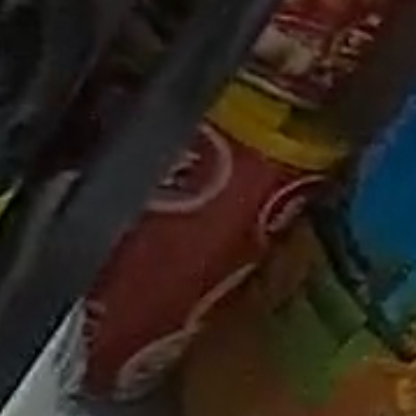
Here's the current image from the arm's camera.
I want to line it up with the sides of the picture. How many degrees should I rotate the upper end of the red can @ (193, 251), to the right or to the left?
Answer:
turn it 36° left
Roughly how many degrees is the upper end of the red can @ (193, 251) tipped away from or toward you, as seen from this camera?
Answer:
24° toward
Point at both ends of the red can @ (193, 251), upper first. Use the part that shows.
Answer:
(297, 109) and (90, 395)
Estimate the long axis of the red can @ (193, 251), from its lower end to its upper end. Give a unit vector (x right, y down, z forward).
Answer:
[0.54, -0.75, -0.39]
